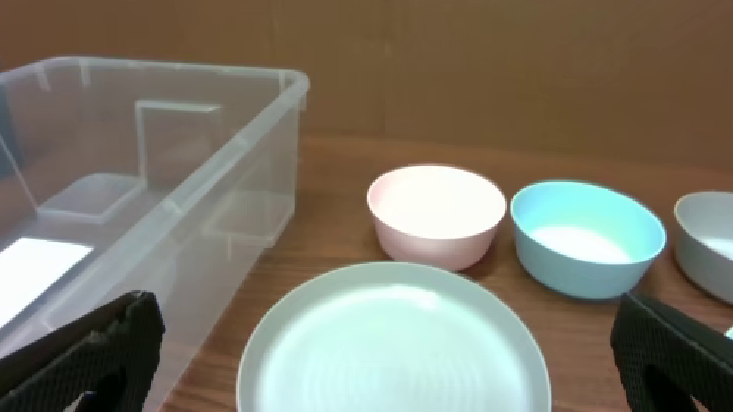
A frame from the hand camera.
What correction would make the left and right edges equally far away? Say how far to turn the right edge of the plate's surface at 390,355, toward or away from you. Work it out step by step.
Normal (right, down, forward): (0.00, -0.84, -0.55)
Result: Turn it 2 degrees toward me
